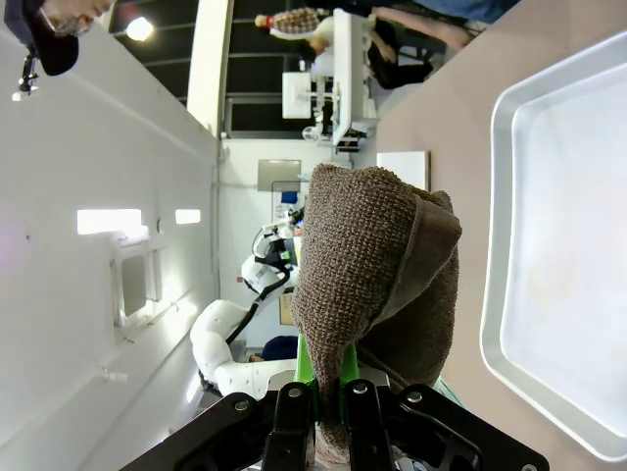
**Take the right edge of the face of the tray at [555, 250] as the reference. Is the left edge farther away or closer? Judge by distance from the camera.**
farther away

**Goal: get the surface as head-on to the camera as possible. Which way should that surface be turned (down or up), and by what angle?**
0°

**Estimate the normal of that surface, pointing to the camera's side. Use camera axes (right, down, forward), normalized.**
(-1.00, -0.01, -0.08)

